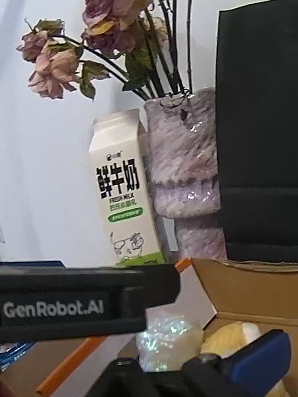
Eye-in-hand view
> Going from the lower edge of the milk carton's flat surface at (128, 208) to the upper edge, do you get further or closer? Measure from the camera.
closer
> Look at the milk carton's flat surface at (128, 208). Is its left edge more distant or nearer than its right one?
more distant
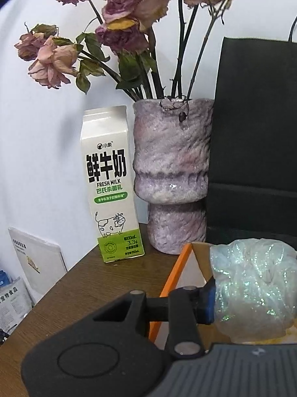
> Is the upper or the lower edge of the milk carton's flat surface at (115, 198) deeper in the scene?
lower
